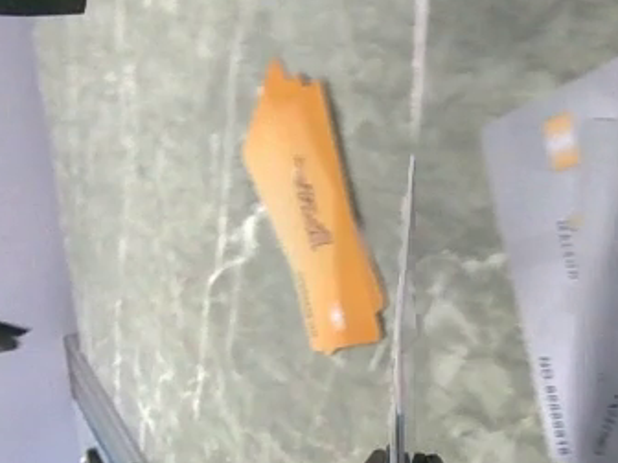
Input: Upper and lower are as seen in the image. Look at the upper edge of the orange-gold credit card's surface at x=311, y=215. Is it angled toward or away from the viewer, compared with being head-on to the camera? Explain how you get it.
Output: Normal (right, down, forward): x=-0.90, y=0.15, z=-0.41
Result: Toward the viewer.
